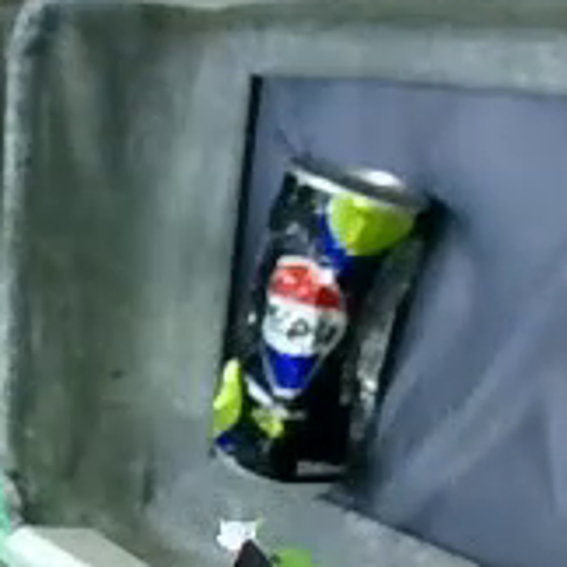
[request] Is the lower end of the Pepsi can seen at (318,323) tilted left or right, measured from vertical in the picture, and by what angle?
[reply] Left by 15 deg.
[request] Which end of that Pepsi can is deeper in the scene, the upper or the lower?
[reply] Lower.
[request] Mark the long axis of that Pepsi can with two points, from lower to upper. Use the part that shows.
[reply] (274,479) and (357,165)
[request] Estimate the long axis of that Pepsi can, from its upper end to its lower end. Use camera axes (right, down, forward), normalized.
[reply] [-0.24, 0.94, 0.24]
